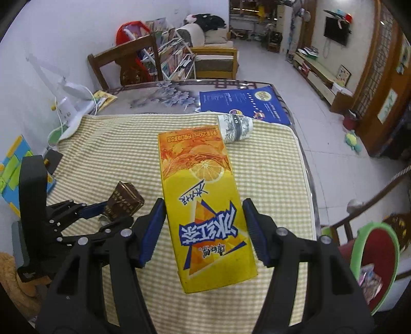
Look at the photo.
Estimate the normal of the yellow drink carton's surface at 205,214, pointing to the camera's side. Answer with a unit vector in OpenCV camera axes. [0.02, -0.48, -0.88]
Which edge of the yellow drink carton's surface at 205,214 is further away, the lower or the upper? The upper edge
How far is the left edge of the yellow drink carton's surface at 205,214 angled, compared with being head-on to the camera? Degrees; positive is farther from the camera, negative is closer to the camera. -1
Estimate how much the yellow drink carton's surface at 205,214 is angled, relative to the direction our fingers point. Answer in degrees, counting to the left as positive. 0
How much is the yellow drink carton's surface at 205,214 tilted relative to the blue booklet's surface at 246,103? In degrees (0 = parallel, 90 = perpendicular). 5°
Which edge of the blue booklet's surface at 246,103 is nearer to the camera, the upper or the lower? The lower edge
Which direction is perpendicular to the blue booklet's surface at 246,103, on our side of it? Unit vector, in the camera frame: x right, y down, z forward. [-0.05, -0.54, -0.84]
